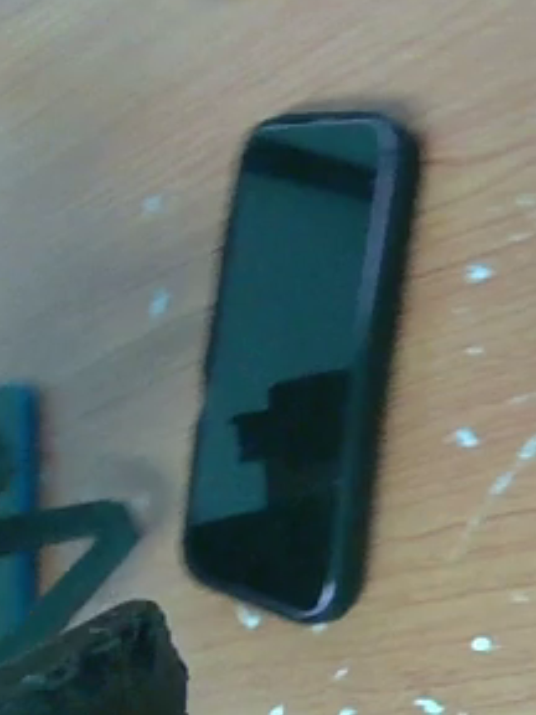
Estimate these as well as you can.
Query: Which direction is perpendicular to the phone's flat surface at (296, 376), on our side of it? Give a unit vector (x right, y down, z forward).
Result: x=-0.78, y=-0.09, z=-0.61
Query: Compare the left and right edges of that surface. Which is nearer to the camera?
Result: Right.
